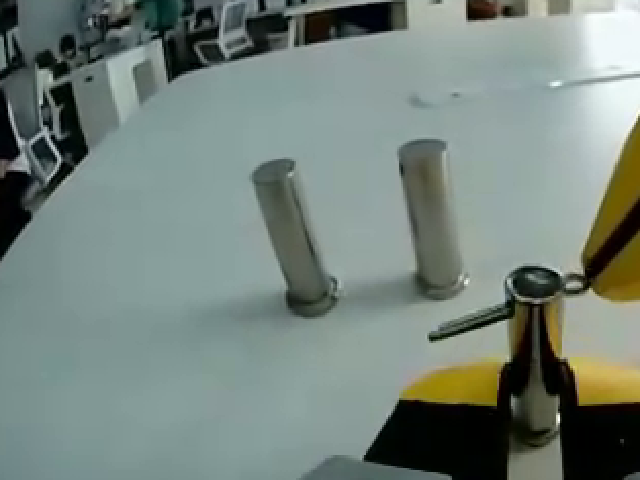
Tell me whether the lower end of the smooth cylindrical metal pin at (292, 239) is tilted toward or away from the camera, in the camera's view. Away.
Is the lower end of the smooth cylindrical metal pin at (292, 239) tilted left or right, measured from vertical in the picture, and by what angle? 20° right.
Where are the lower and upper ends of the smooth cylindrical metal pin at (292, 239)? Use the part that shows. (321, 314) and (267, 162)
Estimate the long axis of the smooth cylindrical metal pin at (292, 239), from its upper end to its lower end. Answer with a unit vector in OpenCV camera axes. x=0.26, y=0.81, z=0.53
